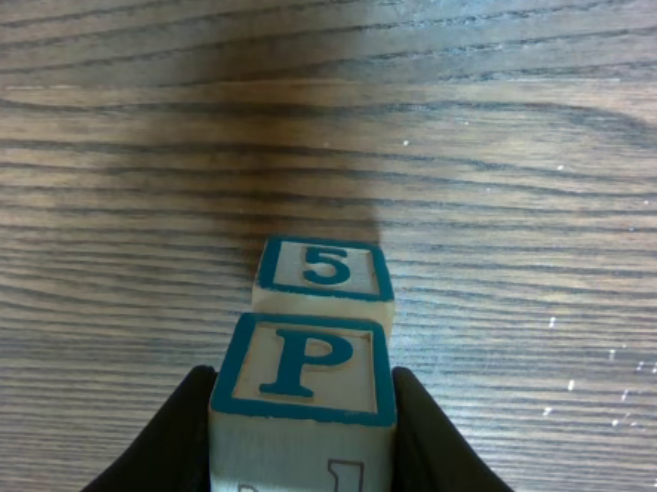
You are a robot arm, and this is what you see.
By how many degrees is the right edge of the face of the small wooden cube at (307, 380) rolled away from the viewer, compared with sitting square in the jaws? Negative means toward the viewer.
2

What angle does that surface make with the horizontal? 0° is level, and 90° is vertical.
88°

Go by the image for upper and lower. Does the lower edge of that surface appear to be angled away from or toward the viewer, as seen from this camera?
Toward

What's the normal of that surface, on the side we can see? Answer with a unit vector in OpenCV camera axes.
(0.08, -0.90, -0.42)

